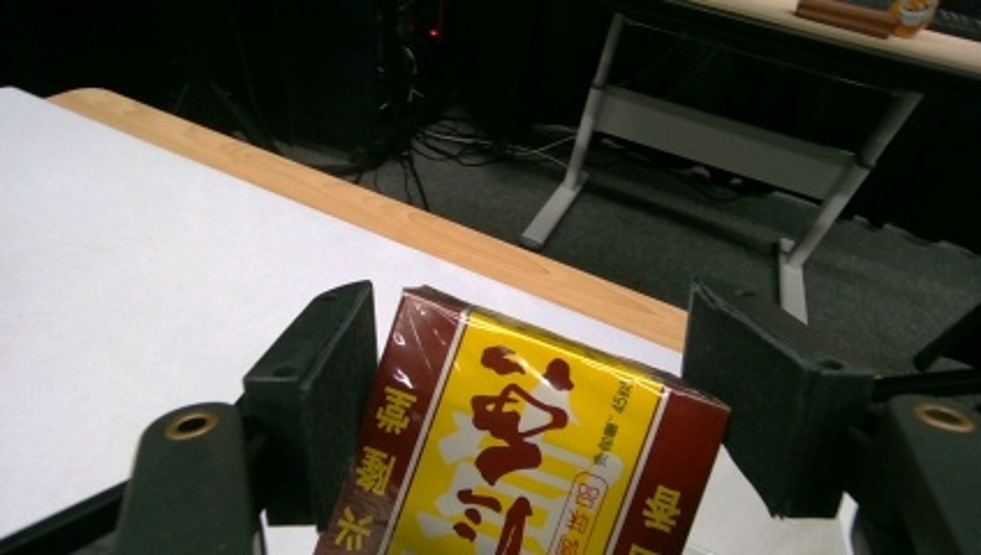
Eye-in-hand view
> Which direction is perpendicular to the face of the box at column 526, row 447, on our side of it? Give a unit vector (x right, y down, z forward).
(-0.07, -0.02, -1.00)
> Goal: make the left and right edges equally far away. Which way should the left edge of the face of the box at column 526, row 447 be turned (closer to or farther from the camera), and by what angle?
0°.
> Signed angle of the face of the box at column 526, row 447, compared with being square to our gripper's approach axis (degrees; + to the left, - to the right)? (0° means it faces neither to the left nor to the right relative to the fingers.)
5
